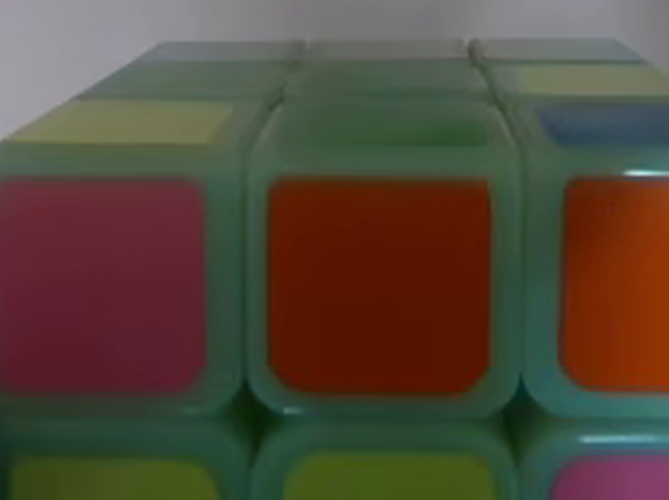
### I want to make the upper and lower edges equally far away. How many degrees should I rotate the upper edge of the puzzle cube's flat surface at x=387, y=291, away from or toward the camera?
Turn it away from the camera by 20°

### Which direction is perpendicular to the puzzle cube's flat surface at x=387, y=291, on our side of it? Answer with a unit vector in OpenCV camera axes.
(-0.03, 0.31, -0.95)

